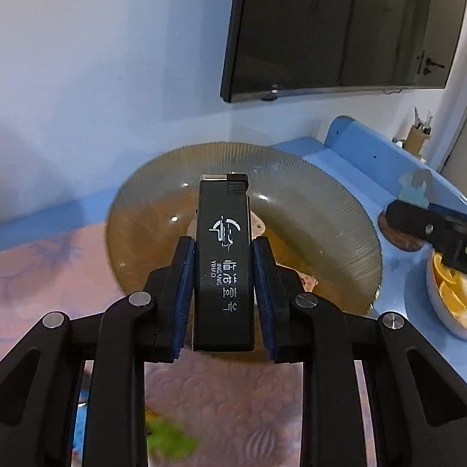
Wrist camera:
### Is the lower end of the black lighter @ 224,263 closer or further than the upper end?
closer

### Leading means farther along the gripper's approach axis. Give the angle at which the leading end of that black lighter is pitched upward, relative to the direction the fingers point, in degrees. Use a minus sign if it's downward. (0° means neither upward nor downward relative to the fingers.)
43

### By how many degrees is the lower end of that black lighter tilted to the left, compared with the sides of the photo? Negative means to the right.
2

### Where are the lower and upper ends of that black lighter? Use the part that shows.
220,352 and 227,173

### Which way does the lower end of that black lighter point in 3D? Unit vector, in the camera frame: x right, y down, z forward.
(-0.02, 0.94, -0.33)

